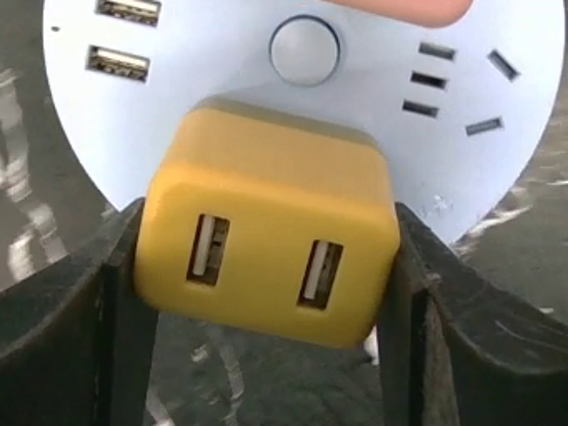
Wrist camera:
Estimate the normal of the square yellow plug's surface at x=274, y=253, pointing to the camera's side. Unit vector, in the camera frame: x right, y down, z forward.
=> [-0.03, 0.37, -0.93]
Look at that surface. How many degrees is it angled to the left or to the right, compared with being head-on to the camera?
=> 3 deg to the left
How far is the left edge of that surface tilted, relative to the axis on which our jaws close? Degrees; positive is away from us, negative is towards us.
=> 1
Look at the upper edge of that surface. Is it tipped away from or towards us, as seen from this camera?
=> towards us
